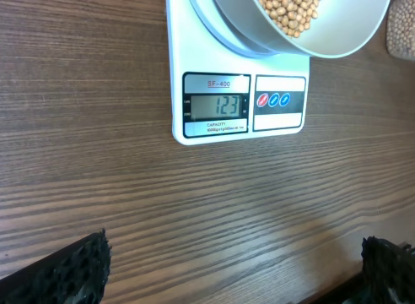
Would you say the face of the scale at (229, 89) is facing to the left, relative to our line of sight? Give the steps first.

Normal (right, down, forward): x=0.44, y=0.24, z=-0.86
Result: No.

